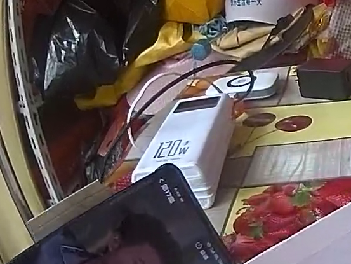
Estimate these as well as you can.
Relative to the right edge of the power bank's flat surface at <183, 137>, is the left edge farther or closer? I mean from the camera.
Farther
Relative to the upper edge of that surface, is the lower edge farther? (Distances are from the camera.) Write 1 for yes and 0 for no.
0
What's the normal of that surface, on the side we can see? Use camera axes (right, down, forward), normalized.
(-0.28, -0.89, -0.37)
